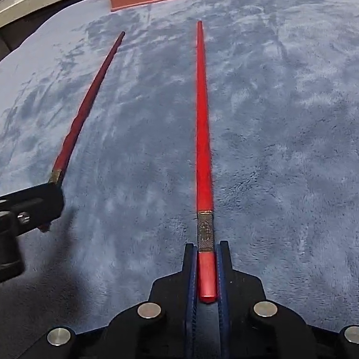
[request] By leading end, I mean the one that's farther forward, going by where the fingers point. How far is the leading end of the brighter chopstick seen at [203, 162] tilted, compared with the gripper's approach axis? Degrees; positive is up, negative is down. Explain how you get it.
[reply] Ends: upper [200, 20]; lower [207, 304]
Axis, lower to upper (right, down, forward): [0.03, -0.80, 0.60]
Fingers: [0.09, -0.25, 0.96]
Result: 38
